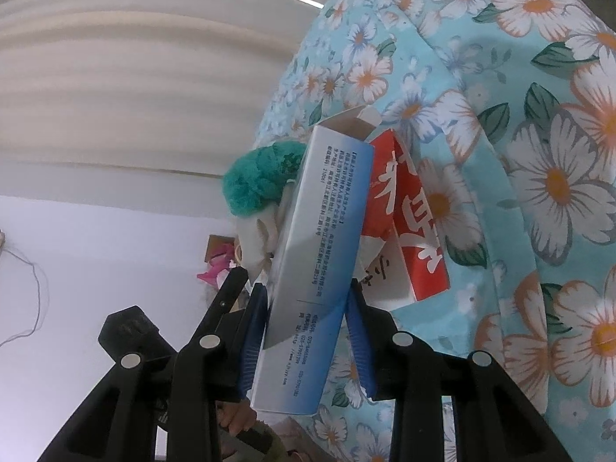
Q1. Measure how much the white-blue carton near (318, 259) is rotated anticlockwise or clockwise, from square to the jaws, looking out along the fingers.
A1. Clockwise by 14 degrees.

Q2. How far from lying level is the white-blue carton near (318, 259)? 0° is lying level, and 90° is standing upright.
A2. 11 degrees.

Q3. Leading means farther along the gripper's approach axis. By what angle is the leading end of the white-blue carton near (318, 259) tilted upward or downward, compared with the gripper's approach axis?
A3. Upward by 61 degrees.

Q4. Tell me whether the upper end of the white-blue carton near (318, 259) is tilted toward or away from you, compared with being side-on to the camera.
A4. Away from me.

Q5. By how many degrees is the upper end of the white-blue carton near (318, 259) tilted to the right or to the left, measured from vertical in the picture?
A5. To the right by 12 degrees.

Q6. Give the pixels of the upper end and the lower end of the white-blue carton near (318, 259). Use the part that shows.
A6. (349, 102) and (282, 415)

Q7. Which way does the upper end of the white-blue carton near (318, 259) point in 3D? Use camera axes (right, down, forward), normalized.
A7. (0.21, -0.95, 0.22)

